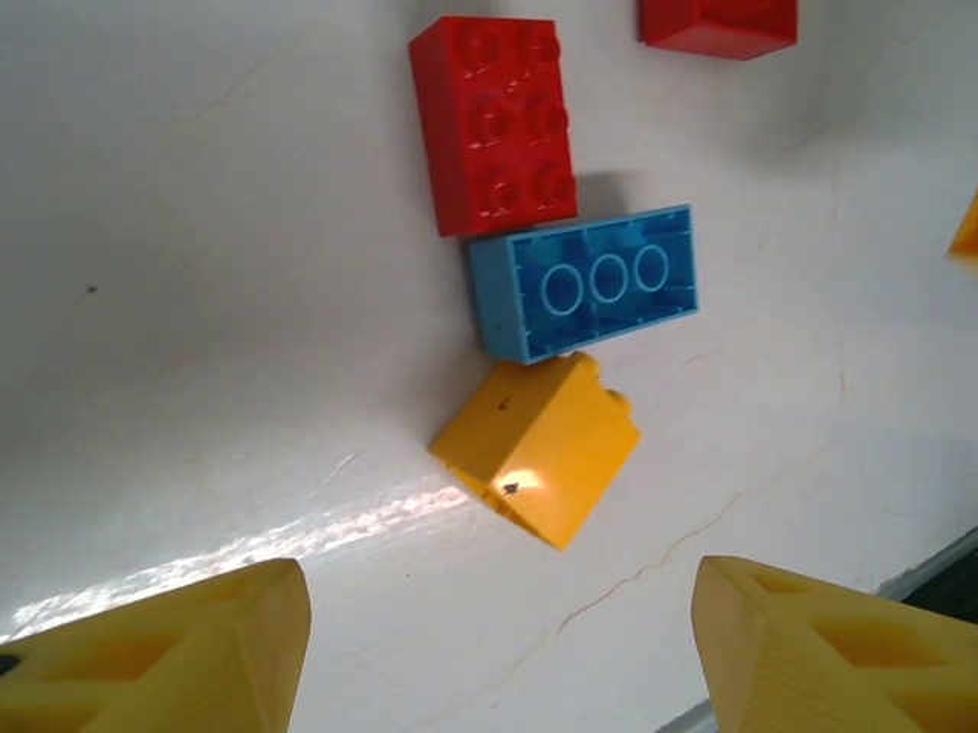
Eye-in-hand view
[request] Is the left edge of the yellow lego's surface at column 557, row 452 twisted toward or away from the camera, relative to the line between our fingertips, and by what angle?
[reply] toward by 32°
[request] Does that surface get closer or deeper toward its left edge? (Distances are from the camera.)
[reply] closer
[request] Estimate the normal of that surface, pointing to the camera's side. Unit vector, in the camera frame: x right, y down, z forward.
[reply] x=0.51, y=0.13, z=-0.85
